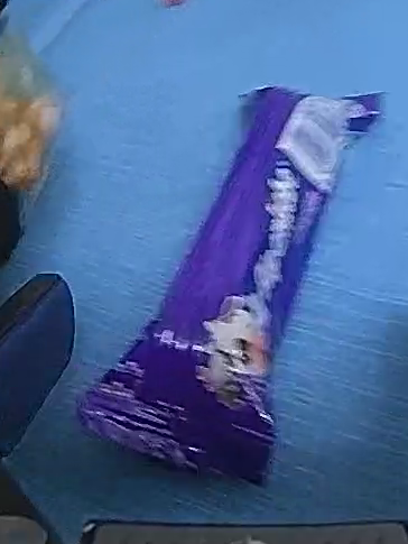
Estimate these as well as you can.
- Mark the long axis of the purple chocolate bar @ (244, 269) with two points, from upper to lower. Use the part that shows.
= (314, 71) and (172, 467)
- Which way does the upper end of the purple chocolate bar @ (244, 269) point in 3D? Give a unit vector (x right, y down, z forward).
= (0.31, -0.77, 0.55)
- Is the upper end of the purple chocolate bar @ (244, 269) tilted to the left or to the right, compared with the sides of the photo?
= To the right
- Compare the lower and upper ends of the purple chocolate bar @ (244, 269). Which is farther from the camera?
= The upper end
